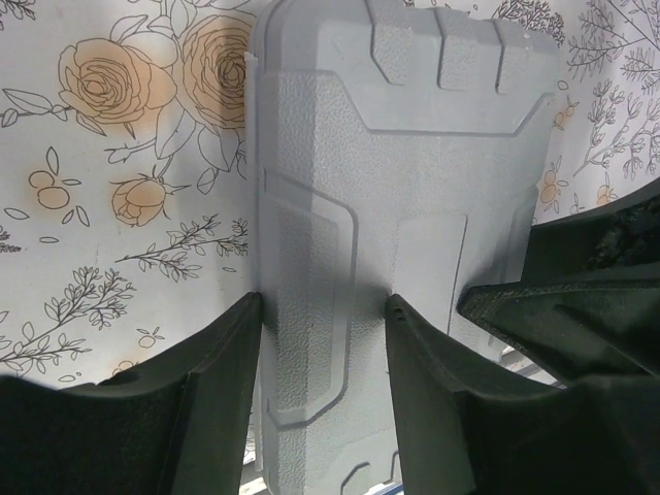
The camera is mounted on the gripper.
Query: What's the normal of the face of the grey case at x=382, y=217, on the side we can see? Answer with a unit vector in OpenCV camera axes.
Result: (0.44, 0.30, -0.85)
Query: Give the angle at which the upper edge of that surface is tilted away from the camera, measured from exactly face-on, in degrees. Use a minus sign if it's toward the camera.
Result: -17
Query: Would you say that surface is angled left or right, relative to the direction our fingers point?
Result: right
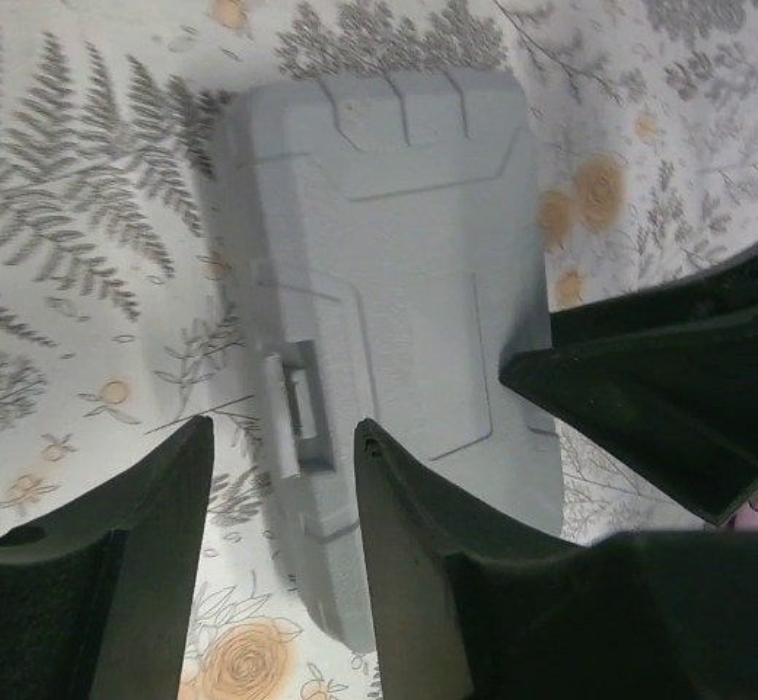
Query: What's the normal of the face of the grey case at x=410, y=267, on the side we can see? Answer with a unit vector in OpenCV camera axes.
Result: (0.57, 0.10, -0.82)
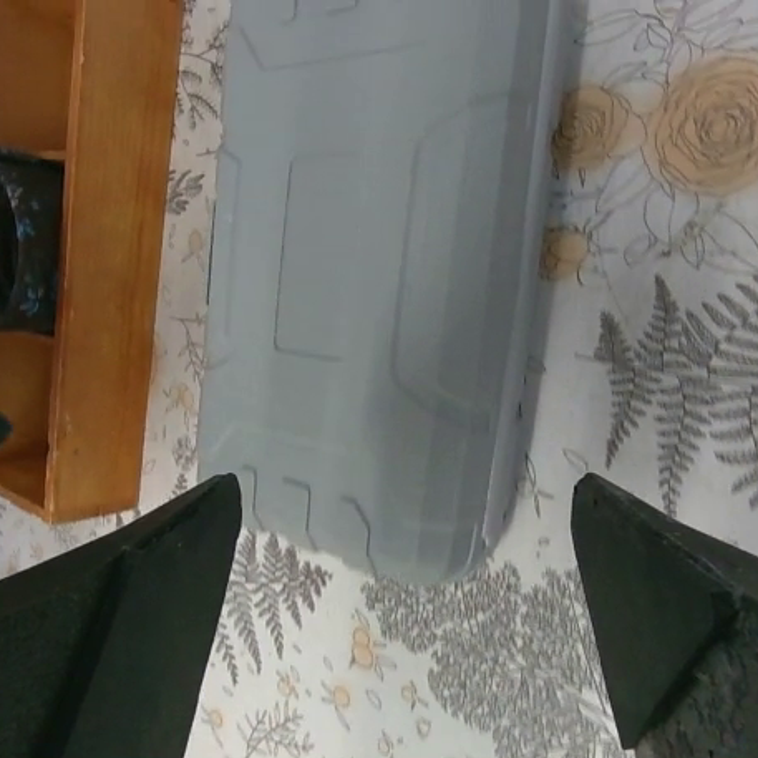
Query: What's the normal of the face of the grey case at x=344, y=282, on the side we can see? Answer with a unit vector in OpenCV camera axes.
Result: (-0.57, 0.03, -0.82)
